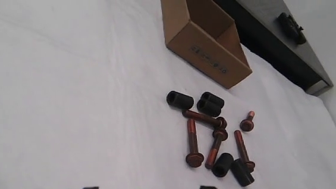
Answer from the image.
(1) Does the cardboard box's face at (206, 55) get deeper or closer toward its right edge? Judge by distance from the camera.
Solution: Deeper
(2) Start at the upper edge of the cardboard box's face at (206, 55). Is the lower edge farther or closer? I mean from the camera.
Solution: Farther
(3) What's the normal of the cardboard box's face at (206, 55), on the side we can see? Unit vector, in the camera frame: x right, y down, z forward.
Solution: x=0.09, y=0.71, z=-0.70
